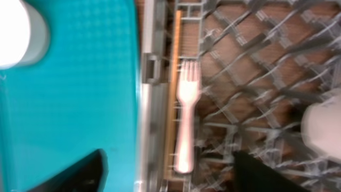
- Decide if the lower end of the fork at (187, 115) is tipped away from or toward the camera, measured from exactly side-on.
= Away from the camera
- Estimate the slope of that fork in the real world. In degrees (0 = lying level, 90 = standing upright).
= 13°
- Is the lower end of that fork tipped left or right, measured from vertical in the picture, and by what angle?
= 3° left
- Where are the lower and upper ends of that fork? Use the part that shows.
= (183, 173) and (190, 61)
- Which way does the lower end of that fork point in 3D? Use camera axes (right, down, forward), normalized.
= (-0.02, 0.95, 0.31)
